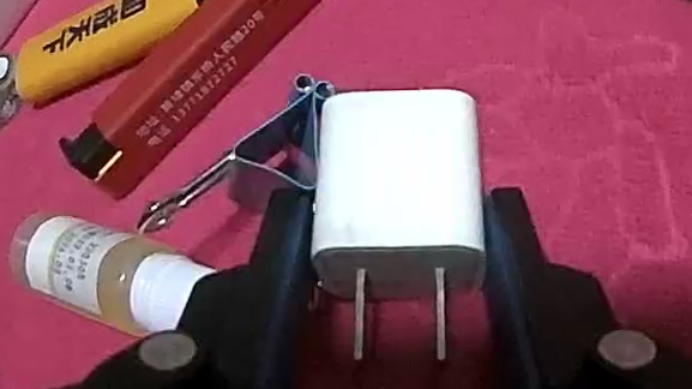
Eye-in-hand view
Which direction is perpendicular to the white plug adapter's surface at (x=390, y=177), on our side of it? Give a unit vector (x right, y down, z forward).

(-0.14, -0.43, -0.89)

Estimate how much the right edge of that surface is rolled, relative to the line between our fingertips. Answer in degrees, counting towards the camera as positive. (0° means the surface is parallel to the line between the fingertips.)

5

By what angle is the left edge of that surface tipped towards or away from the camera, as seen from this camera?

away by 6 deg

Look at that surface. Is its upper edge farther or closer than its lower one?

farther

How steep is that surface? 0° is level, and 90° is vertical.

17 deg

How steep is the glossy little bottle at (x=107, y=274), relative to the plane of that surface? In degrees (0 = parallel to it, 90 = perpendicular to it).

11 deg

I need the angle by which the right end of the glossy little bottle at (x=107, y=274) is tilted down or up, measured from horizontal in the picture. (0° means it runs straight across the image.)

down by 19 deg

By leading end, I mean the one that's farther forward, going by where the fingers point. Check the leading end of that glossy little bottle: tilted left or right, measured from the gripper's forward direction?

left

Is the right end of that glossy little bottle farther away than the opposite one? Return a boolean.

false

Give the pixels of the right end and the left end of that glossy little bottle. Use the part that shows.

(x=203, y=305) and (x=12, y=238)

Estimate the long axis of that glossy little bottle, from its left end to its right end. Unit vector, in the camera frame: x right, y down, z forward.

(0.89, 0.14, -0.43)

